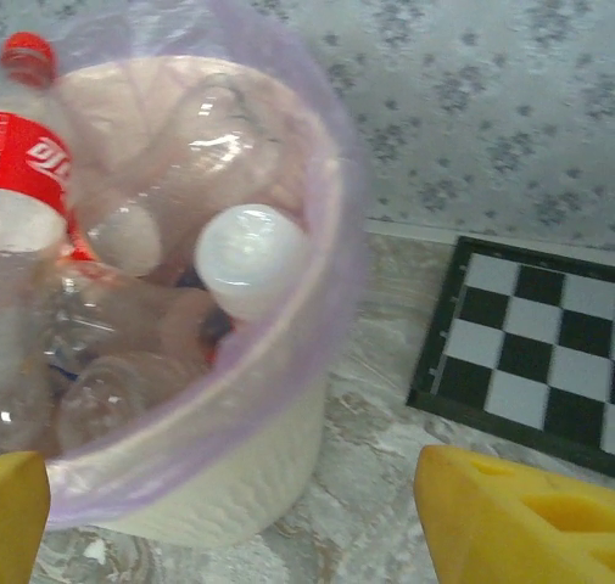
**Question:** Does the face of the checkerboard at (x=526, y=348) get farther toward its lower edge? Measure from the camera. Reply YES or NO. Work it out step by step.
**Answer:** Normal (right, down, forward): x=-0.07, y=-0.57, z=-0.82
Result: NO

